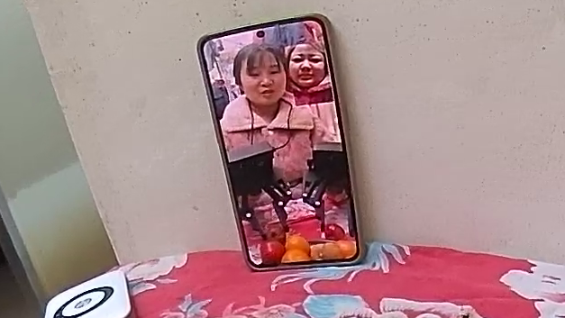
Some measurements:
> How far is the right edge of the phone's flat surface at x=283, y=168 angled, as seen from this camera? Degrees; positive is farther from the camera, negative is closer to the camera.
-13
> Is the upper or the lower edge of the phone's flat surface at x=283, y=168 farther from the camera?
The lower edge
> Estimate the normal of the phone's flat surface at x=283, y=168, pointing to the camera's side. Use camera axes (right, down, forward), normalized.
(-0.23, 0.14, -0.96)
